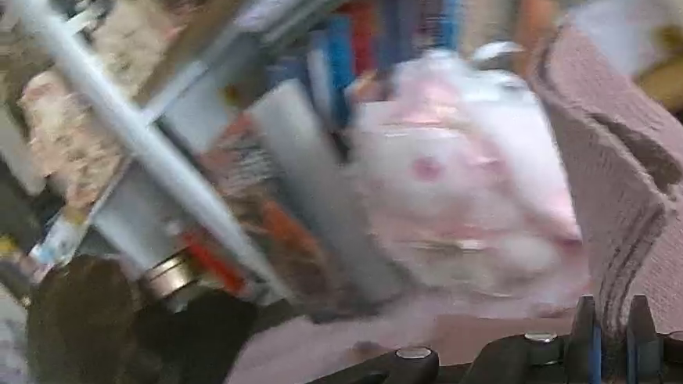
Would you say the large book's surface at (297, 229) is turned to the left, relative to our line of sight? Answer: yes
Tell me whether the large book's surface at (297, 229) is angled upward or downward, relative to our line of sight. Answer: down
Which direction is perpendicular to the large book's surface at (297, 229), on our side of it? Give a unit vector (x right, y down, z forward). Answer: x=-0.68, y=0.52, z=-0.51
